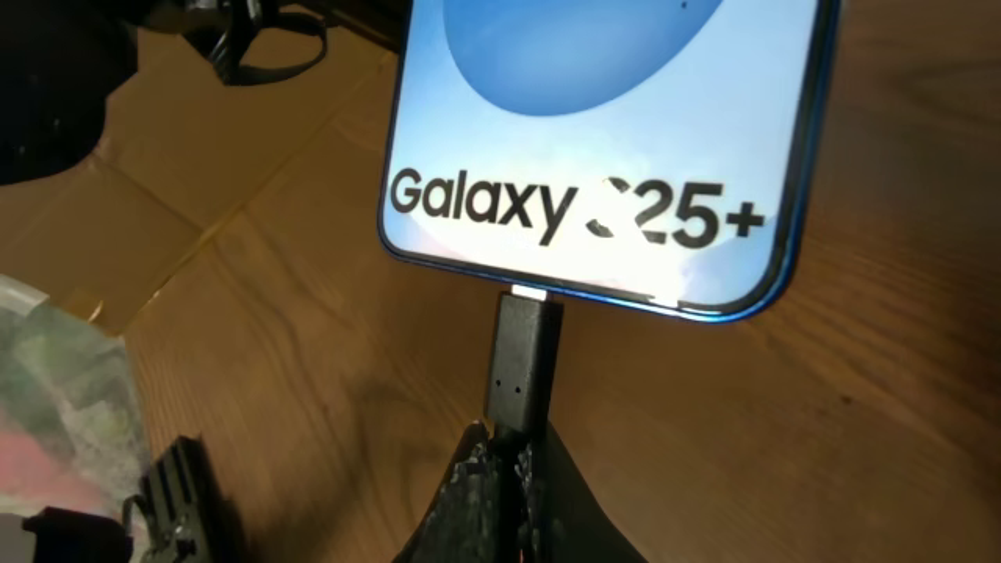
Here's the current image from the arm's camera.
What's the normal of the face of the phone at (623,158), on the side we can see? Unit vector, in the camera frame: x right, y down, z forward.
[-0.46, -0.05, -0.89]
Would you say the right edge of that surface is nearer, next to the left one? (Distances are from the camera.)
yep
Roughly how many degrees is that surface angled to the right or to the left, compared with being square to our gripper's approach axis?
31 degrees left
